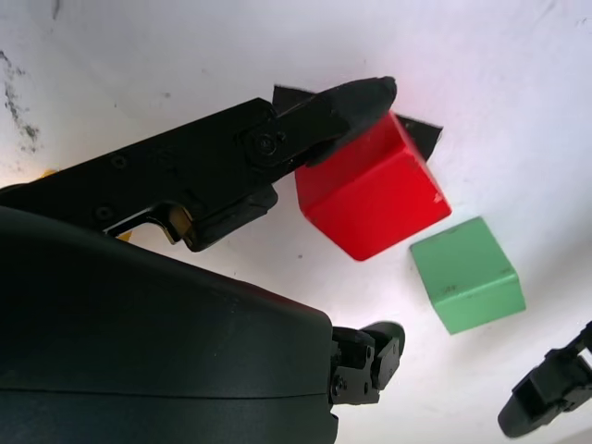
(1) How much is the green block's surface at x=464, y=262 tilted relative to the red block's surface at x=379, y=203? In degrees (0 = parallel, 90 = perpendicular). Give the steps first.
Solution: Normal (right, down, forward): (-0.48, -0.60, -0.64)
Other normal: (0.06, 0.71, -0.71)
Result: 90 degrees
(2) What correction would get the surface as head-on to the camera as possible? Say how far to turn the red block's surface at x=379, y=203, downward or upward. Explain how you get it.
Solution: Normal (right, down, forward): (0.06, 0.71, -0.71)
Result: Turn it 43 degrees up
